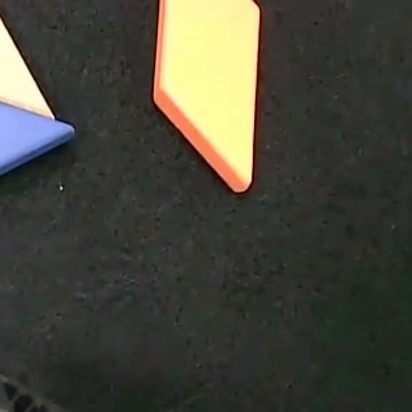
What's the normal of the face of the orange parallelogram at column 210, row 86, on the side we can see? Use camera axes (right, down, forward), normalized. [0.38, -0.25, -0.89]
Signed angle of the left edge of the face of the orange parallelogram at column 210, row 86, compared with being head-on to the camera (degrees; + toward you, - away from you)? 24
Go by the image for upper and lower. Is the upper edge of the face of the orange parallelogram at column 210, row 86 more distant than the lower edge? yes
